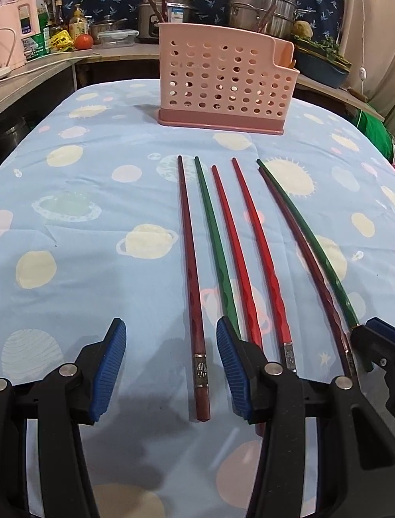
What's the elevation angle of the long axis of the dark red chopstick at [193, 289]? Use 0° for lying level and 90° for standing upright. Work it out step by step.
Ends: upper [179, 156]; lower [203, 421]
Axis, lower to upper (right, down, forward): [-0.10, -0.83, 0.55]
Up: [0.12, -0.55, -0.82]
Result: 0°
